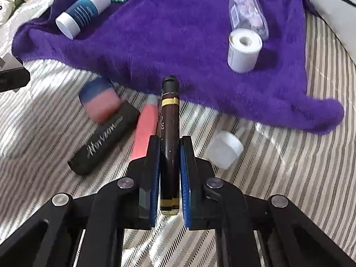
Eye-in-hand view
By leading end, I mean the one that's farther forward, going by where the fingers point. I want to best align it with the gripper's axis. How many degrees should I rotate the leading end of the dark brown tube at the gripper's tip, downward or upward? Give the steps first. Ends: upper <171, 76>; lower <169, 215>
Axis, lower to upper (right, down, forward): x=0.00, y=-0.96, z=0.28
Fingers: x=-0.04, y=-0.46, z=0.89
Result: turn it downward by 47 degrees
